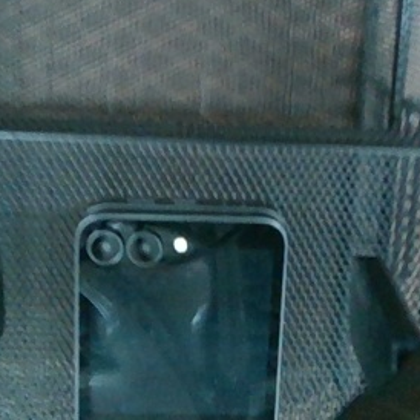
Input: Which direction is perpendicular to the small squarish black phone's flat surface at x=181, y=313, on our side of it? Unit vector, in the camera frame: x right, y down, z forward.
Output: [0.00, 0.37, -0.93]
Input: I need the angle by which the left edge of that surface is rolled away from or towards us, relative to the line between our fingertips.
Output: 1 degree towards
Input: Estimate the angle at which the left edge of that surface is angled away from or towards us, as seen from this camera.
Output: 2 degrees away
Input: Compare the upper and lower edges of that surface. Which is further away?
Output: lower
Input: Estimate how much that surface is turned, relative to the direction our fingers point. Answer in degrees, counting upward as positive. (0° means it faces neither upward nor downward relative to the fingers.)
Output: -1
